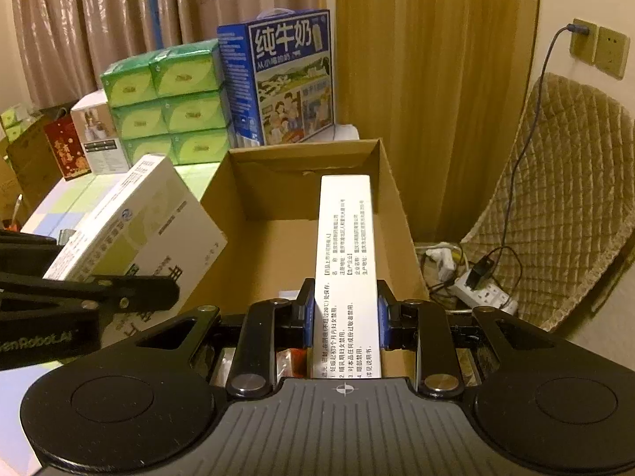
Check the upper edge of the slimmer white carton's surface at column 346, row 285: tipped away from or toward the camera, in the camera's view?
Away
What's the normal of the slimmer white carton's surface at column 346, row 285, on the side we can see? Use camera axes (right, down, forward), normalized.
[-0.11, -0.58, -0.81]
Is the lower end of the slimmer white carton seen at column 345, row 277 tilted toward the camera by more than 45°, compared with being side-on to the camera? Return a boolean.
False
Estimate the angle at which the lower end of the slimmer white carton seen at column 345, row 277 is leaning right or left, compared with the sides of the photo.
0°
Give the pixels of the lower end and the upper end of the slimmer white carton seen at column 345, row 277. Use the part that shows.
column 345, row 378 and column 345, row 175
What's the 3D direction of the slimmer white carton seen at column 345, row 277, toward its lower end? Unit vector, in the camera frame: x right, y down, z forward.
[-0.05, 0.82, -0.58]
